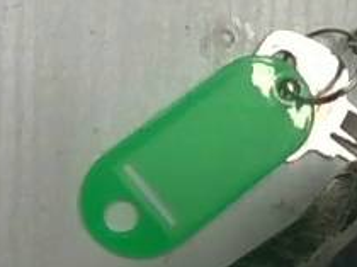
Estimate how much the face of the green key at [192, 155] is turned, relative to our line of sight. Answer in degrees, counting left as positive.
-4
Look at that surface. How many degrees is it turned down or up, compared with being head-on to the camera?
Down by 1°.
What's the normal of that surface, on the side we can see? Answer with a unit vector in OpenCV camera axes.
x=0.05, y=-0.01, z=-1.00
